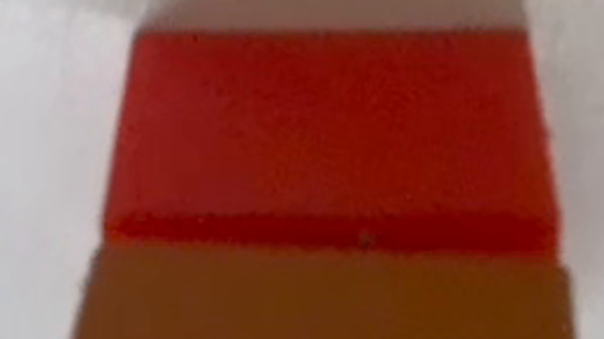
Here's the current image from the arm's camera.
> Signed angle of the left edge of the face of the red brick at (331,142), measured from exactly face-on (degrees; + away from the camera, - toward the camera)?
-3
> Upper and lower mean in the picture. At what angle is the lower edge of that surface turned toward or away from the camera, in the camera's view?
Toward the camera by 55 deg.
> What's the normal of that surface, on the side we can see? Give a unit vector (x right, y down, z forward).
x=0.02, y=-0.81, z=-0.59
